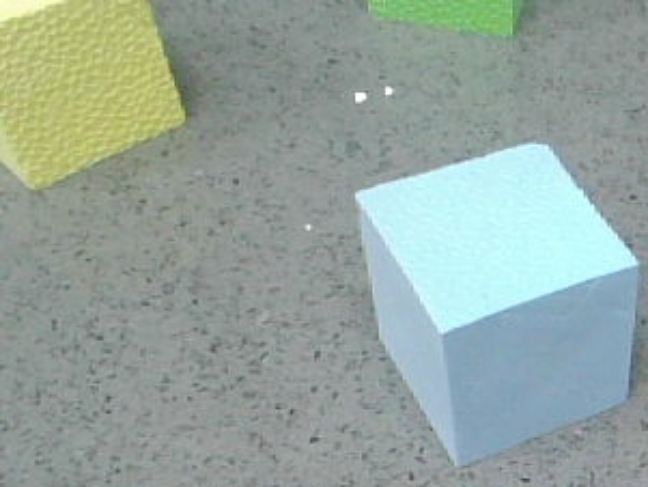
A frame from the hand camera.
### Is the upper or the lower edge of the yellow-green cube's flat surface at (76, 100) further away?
The lower edge

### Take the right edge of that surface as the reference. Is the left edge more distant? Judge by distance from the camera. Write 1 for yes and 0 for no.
0

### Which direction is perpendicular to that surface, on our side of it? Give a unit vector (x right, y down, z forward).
[0.57, 0.50, -0.65]

